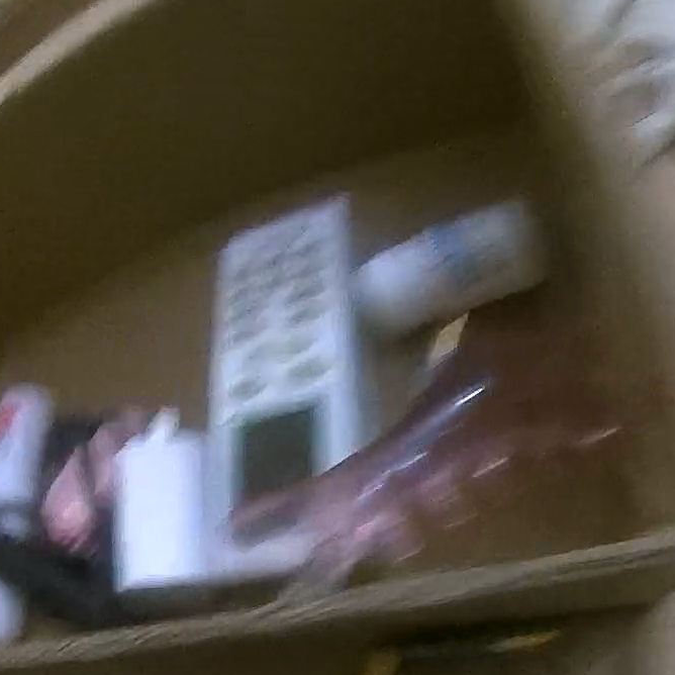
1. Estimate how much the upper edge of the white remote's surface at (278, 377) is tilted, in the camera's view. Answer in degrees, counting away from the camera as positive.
28
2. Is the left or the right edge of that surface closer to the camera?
Right.
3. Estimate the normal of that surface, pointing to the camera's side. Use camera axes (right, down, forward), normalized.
x=-0.40, y=-0.47, z=-0.78
